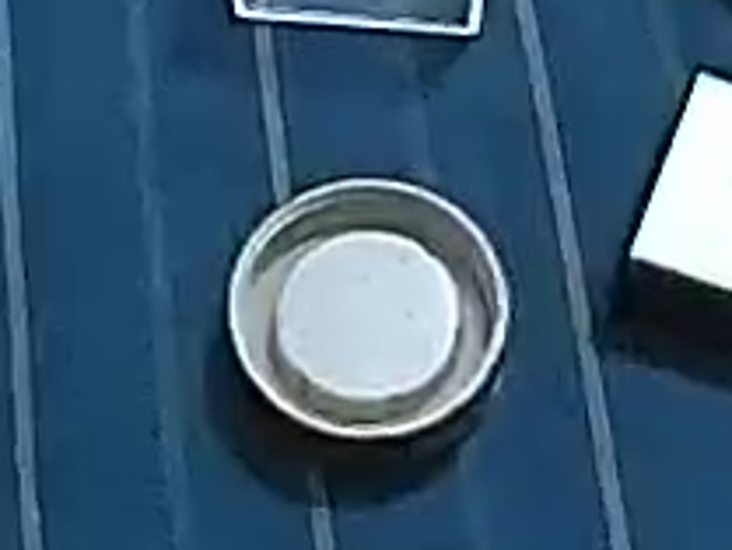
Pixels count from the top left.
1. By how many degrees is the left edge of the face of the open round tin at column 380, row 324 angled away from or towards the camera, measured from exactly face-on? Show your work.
Normal (right, down, forward): [0.01, -0.36, -0.93]
Result: towards by 1 degree
